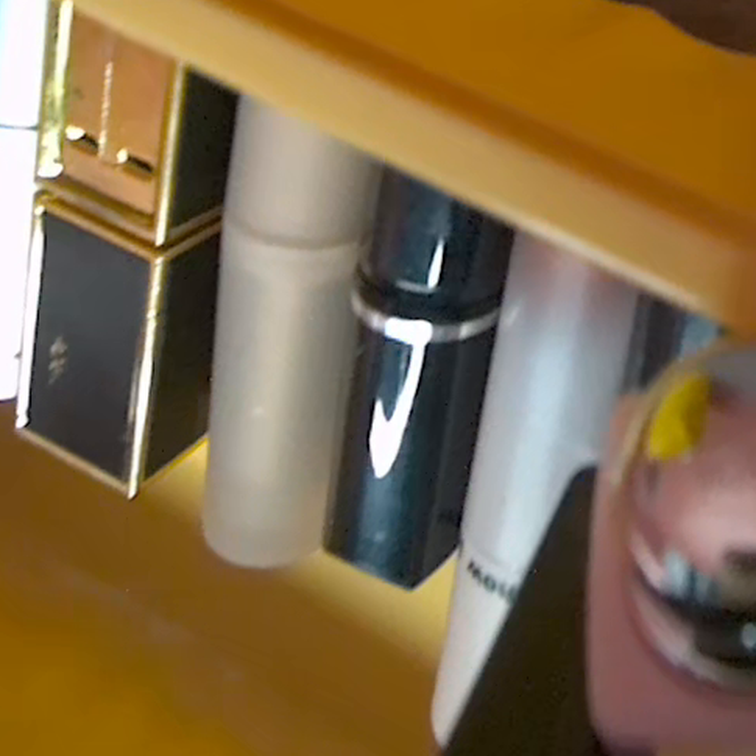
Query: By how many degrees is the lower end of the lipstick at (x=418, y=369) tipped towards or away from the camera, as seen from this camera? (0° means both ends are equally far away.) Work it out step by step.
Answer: Ends: lower (x=383, y=586); upper (x=449, y=178)
Axis, upper to lower (right, down, forward): [-0.08, 0.79, 0.61]
Result: Away from the camera by 38 degrees
